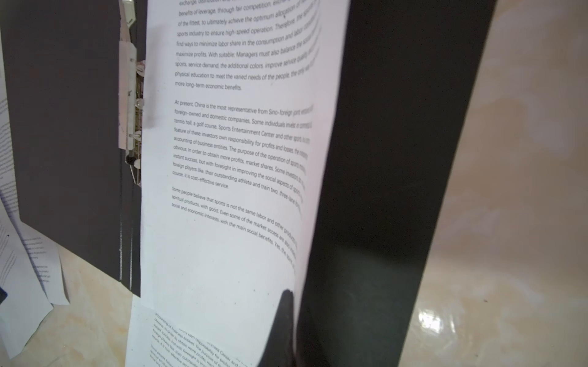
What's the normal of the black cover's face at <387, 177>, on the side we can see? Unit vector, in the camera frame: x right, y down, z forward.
x=-0.35, y=0.11, z=-0.93
